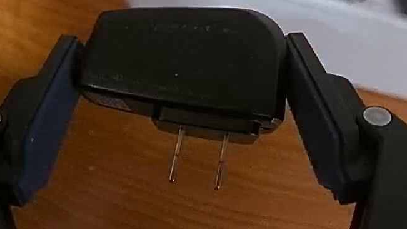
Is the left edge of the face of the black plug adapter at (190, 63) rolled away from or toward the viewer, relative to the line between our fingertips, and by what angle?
away by 2°
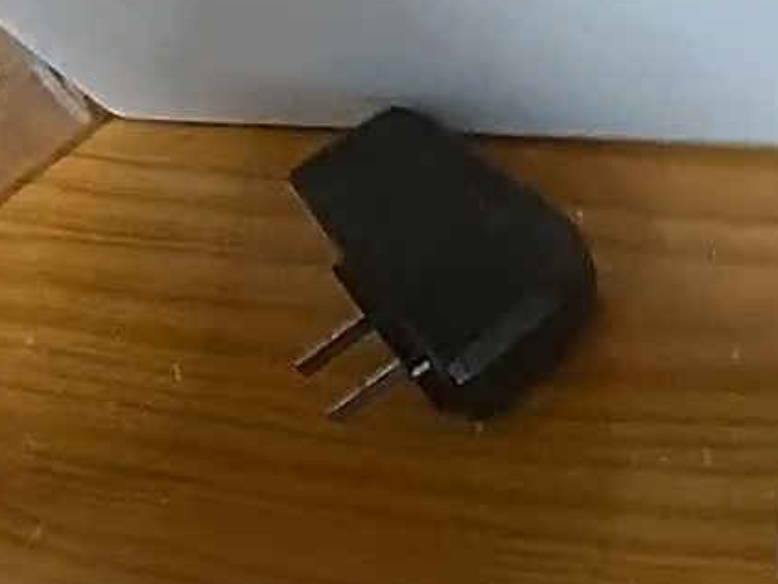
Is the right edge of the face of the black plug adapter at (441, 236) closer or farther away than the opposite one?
closer
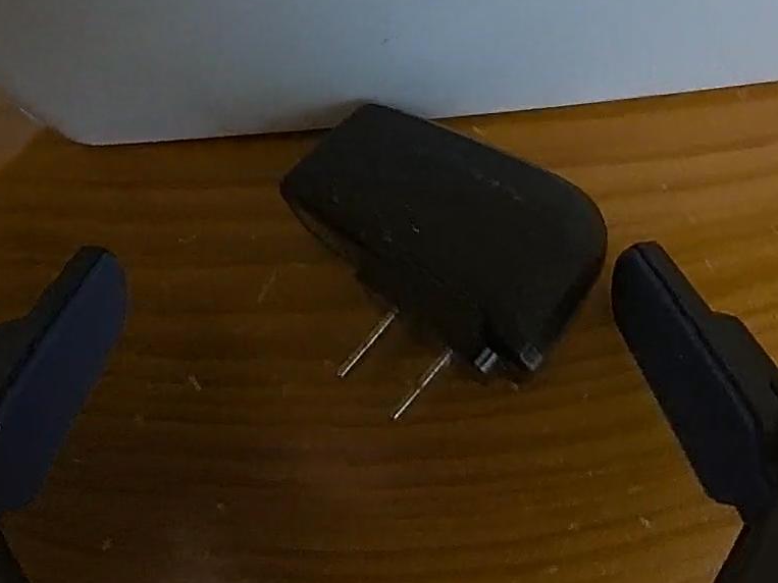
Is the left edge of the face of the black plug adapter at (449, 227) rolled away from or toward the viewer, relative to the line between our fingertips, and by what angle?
away by 11°
